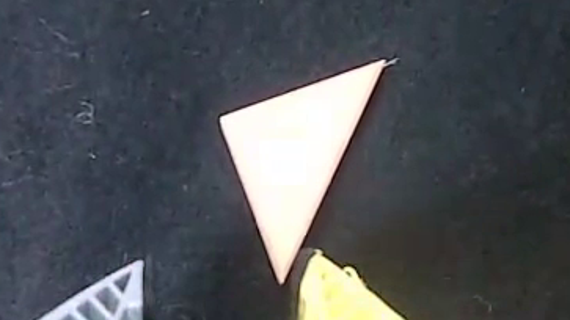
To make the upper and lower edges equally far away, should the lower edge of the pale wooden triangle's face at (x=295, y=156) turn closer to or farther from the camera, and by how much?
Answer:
turn it 4° farther from the camera
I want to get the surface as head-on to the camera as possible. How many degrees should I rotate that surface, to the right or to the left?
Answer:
turn it 9° left
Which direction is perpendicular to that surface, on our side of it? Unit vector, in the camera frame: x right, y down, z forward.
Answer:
x=0.13, y=-0.06, z=-0.99
